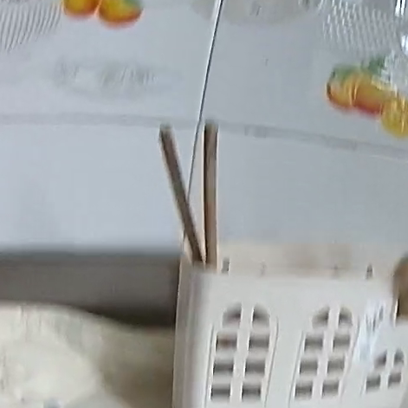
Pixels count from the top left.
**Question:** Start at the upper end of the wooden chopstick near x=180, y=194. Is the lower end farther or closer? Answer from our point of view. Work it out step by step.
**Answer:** Ends: lower x=198, y=263; upper x=162, y=125
Axis, upper to lower (right, down, forward): [0.22, 0.87, 0.44]
Result: Farther.

